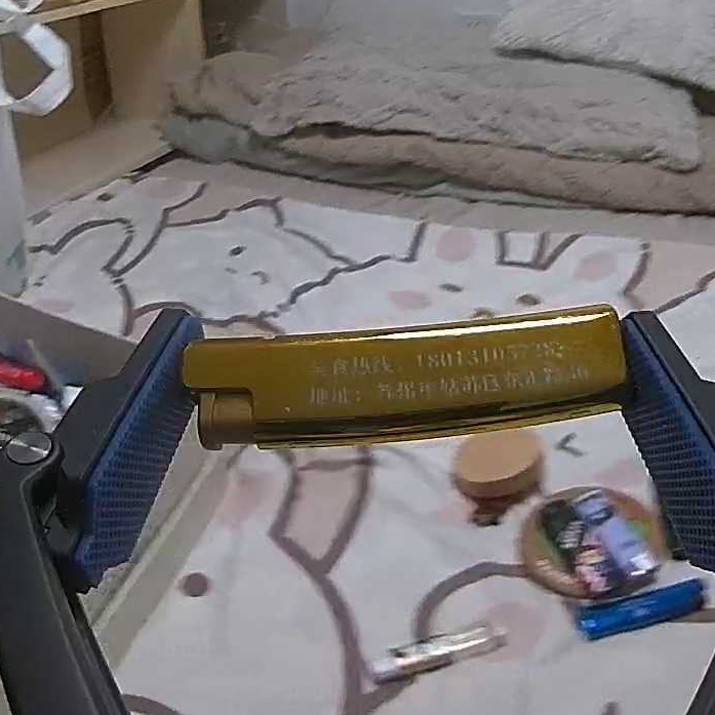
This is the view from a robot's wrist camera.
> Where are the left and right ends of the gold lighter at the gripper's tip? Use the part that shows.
(184, 395) and (624, 356)
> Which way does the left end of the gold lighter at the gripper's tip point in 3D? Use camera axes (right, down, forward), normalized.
(-1.00, 0.08, 0.02)
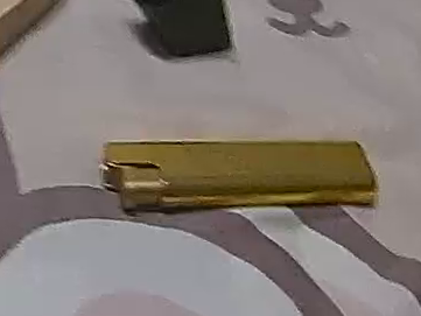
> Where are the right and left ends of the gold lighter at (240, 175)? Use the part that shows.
(377, 174) and (102, 175)
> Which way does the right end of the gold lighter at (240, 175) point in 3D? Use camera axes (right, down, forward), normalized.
(0.95, 0.00, 0.32)
